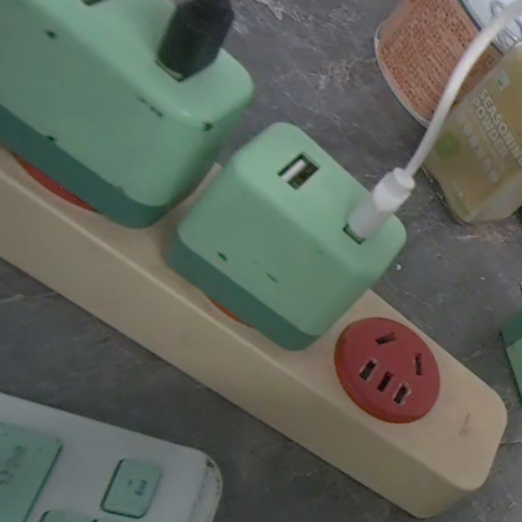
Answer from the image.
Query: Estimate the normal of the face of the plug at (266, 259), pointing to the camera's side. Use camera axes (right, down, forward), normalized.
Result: [-0.52, 0.53, -0.67]
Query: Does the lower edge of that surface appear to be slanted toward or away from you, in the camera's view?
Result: away
